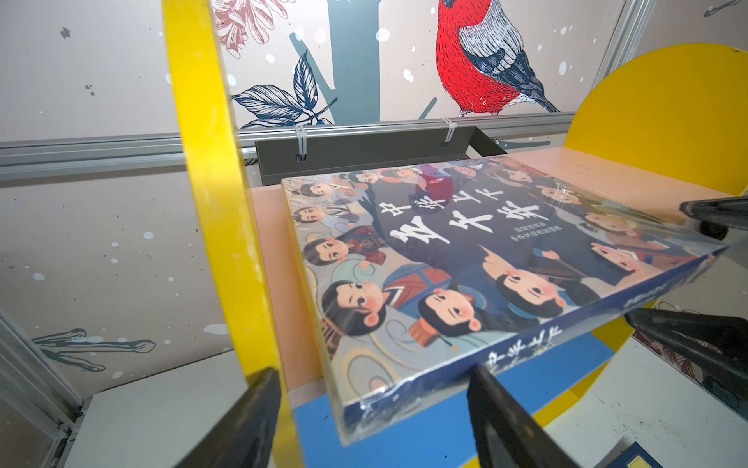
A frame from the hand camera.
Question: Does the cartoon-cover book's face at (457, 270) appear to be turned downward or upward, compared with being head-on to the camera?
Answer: up

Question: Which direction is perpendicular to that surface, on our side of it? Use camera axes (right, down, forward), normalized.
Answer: [0.05, -0.85, -0.53]

